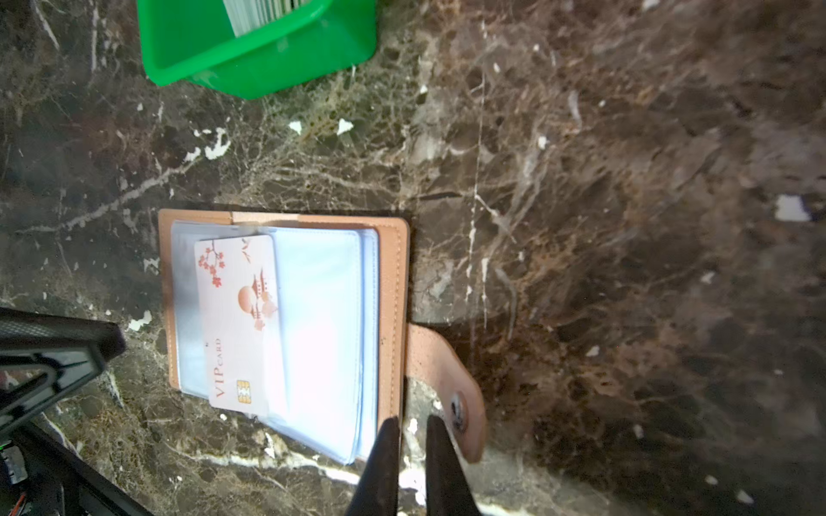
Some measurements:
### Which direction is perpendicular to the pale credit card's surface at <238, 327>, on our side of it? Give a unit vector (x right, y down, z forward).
(-0.36, 0.04, -0.93)

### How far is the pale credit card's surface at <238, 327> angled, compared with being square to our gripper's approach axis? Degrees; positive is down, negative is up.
-22

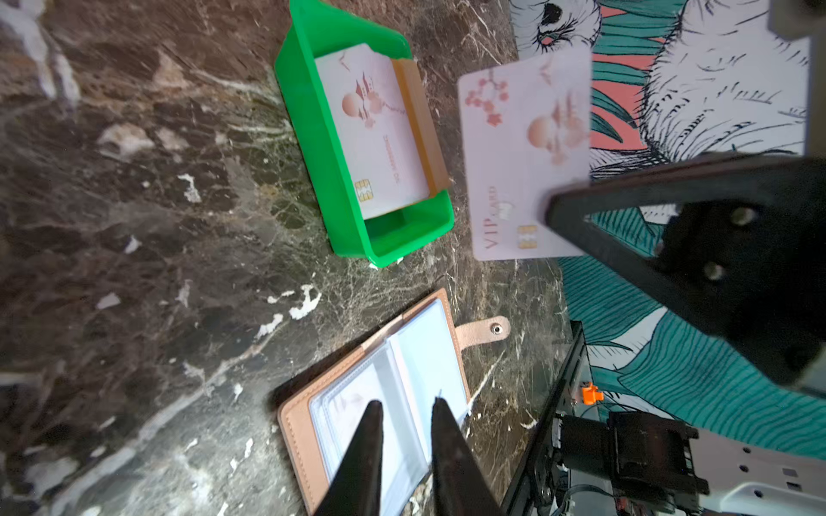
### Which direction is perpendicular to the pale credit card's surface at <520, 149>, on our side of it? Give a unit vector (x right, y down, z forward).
(-0.27, 0.36, -0.89)

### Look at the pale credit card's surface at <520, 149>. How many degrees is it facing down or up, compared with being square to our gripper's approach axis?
6 deg up

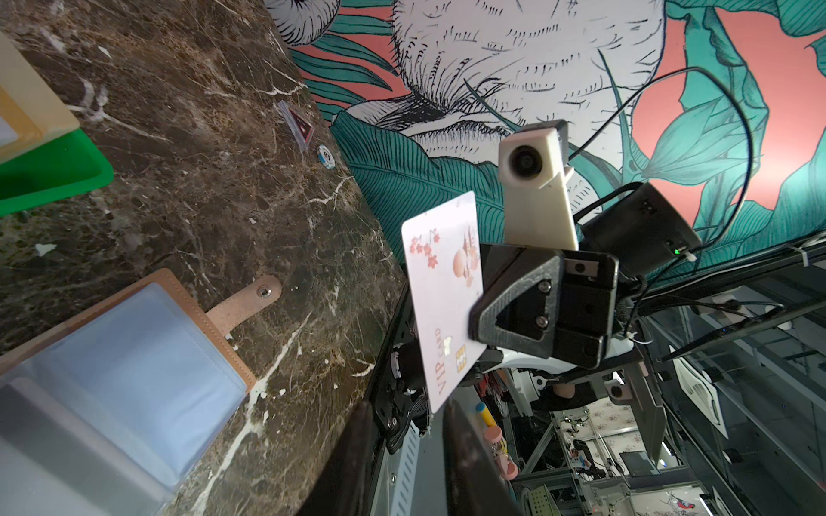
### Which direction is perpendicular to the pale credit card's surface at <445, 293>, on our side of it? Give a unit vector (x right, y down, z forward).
(0.74, 0.12, -0.66)

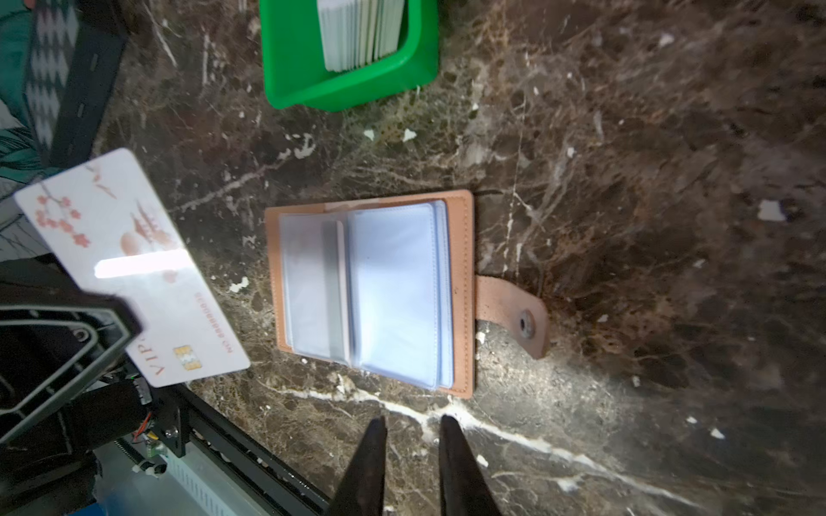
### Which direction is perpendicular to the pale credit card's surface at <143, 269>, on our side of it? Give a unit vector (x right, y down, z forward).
(-0.08, 0.34, -0.94)

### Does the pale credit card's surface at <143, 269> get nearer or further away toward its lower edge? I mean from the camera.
further away

